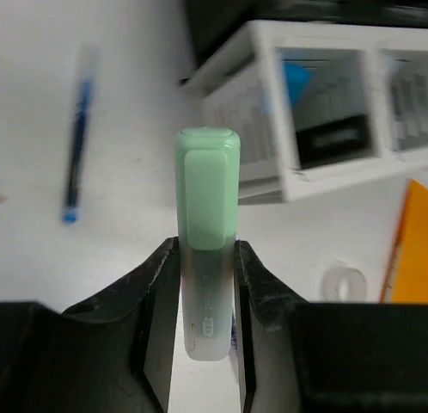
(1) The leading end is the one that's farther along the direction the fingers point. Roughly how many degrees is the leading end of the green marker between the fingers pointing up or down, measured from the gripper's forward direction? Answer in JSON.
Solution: {"direction": "up", "degrees": 67}
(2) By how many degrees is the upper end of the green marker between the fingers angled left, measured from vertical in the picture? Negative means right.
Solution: 0
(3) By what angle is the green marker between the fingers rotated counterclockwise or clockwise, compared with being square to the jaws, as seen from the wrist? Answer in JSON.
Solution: {"direction": "clockwise", "degrees": 1}
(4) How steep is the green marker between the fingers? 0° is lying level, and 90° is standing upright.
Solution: 29 degrees
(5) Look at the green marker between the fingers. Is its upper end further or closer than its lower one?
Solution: closer
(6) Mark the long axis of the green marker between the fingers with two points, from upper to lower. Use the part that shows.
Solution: 206,127 and 207,360
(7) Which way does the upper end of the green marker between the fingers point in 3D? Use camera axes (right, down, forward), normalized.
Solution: x=0.01, y=-0.89, z=-0.46
